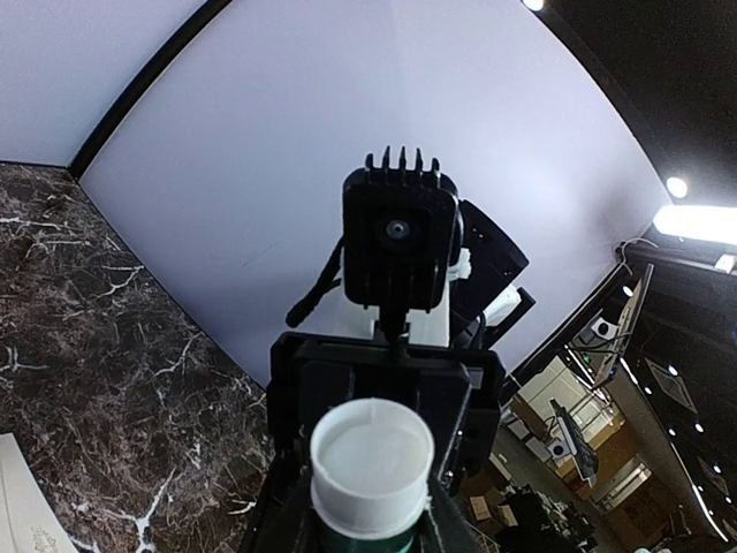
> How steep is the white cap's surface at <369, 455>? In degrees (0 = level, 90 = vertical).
55 degrees
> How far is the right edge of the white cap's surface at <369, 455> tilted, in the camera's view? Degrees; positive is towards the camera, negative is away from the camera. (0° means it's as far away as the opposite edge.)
-2
